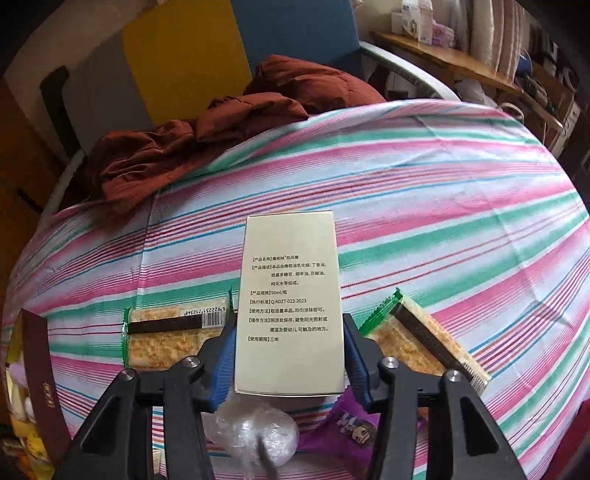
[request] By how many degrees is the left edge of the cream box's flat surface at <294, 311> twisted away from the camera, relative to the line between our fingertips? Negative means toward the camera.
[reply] 6
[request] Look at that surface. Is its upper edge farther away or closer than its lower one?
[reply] farther away
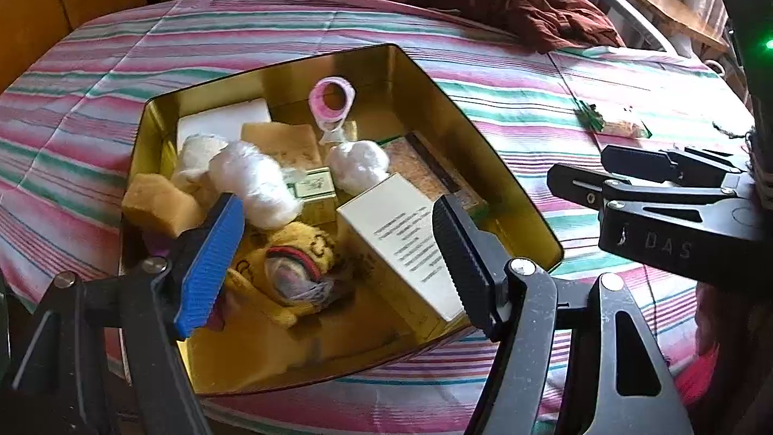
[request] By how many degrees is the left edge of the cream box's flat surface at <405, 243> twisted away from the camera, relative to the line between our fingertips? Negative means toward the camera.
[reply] 4
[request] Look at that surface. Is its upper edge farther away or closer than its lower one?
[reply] farther away
